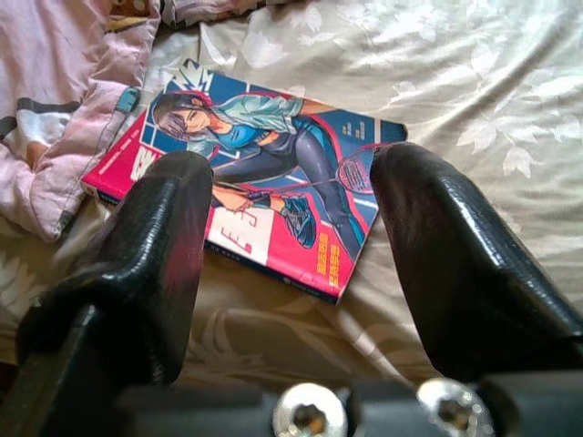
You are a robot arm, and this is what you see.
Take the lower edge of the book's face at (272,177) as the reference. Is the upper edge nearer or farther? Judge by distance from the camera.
Farther

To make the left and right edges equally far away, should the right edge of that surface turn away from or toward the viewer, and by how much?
Turn it away from the viewer by 4 degrees

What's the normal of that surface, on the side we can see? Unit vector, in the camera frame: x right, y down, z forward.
(-0.02, -0.50, -0.87)

